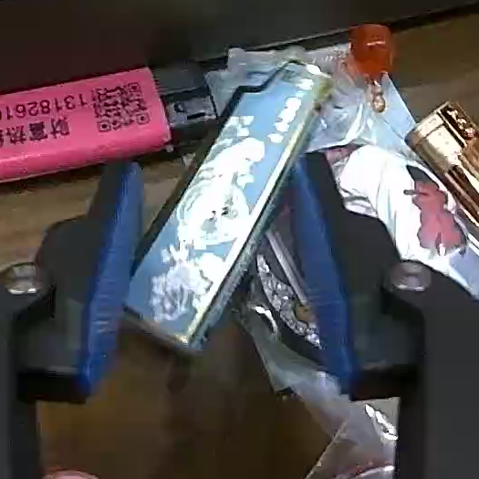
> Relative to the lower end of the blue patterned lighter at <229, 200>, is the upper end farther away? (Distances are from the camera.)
yes
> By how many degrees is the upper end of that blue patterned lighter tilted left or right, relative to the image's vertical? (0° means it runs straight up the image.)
28 degrees right
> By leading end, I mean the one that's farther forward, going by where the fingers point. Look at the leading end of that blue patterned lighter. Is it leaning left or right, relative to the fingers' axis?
right
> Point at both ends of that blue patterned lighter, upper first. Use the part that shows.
<302, 60> and <152, 336>
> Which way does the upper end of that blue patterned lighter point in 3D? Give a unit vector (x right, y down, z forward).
x=0.43, y=-0.85, z=0.28
